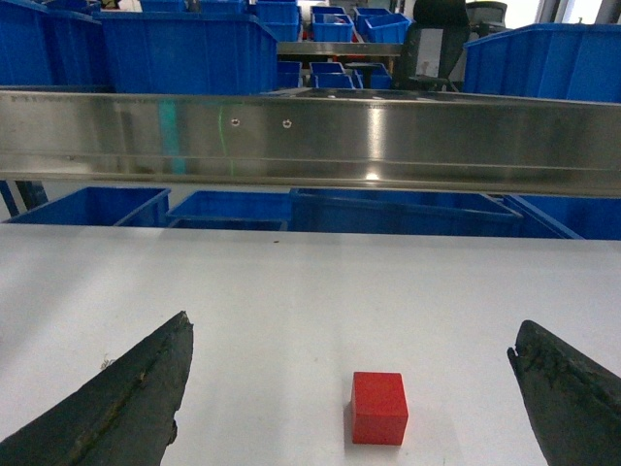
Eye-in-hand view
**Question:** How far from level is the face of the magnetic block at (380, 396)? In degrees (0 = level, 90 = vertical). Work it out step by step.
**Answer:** Normal (right, down, forward): [-0.04, -0.88, -0.47]
Up: [0.01, -0.87, -0.49]
Result: 3 degrees

